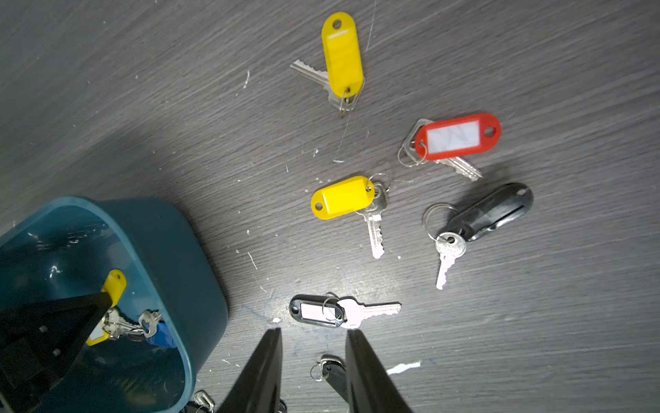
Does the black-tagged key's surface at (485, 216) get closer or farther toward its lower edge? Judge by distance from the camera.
Farther.

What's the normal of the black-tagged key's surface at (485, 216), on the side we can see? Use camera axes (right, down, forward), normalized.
x=-0.36, y=0.57, z=-0.74

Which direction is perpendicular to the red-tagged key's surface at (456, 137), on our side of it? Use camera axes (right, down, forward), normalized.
x=-0.19, y=0.20, z=-0.96

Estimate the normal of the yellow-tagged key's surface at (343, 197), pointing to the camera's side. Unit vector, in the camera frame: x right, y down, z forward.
x=-0.25, y=0.16, z=-0.95

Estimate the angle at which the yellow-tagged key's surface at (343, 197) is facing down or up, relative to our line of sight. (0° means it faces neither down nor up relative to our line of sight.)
Down by 7°.

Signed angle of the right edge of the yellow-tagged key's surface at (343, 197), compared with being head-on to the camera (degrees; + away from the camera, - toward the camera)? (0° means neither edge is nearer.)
-12

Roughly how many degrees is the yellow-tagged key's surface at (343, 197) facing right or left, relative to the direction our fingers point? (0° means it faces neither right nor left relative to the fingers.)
Left by 17°.

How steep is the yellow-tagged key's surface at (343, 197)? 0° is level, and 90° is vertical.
4°.

